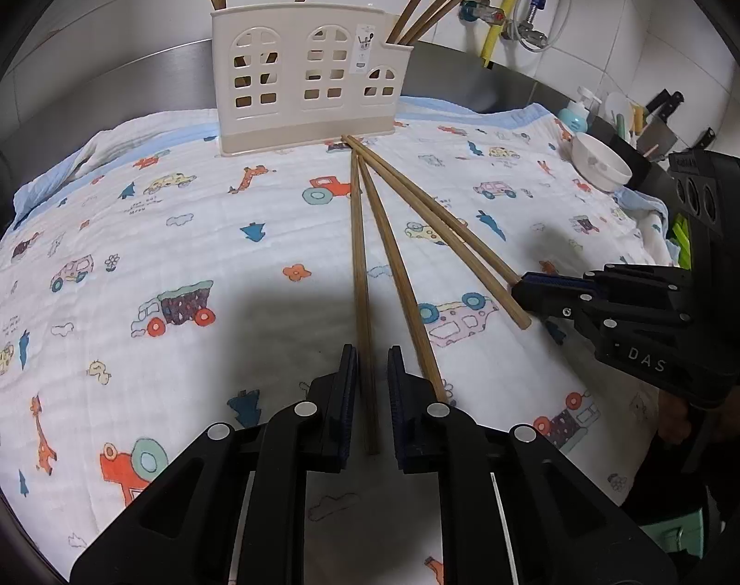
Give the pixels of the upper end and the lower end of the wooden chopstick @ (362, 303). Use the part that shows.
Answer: (353, 151) and (373, 454)
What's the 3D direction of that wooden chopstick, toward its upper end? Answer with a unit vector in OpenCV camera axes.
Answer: [-0.07, -0.82, 0.57]
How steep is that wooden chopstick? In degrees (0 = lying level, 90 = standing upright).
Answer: 1°
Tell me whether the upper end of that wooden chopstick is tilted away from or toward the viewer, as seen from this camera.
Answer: away from the viewer
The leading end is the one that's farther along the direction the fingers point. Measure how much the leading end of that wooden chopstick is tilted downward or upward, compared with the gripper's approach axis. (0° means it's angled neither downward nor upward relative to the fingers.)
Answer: 38° upward
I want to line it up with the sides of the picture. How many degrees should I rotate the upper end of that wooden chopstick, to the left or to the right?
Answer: turn it 4° to the right
